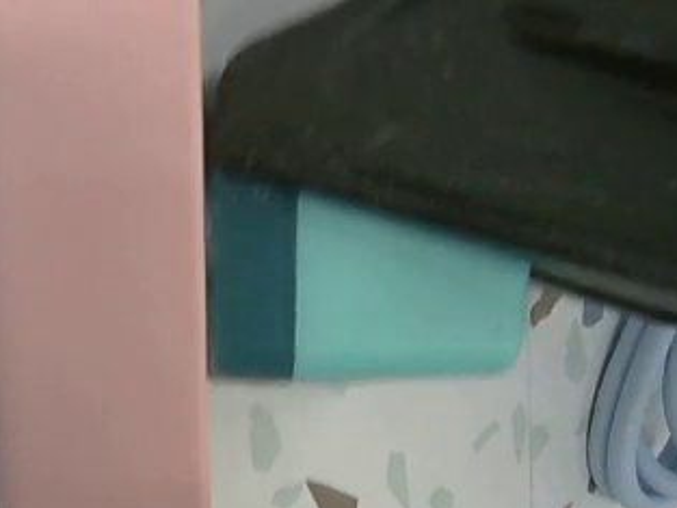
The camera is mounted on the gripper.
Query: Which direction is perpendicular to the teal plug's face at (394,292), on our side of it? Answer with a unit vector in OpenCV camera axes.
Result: [0.28, 0.01, -0.96]
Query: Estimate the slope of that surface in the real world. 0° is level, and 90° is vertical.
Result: 28°
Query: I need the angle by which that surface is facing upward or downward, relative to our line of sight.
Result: 3° downward
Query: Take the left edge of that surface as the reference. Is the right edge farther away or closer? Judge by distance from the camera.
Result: farther away
